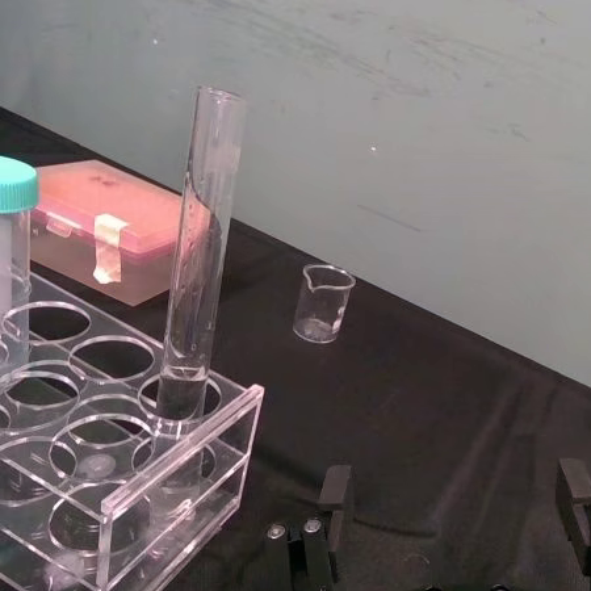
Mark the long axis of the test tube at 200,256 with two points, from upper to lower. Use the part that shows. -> 221,90 and 181,419
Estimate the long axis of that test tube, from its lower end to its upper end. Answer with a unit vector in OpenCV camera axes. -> x=0.16, y=-0.93, z=-0.32
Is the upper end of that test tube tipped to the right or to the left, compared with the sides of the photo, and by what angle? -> 7° to the right
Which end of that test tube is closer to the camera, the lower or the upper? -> The upper end
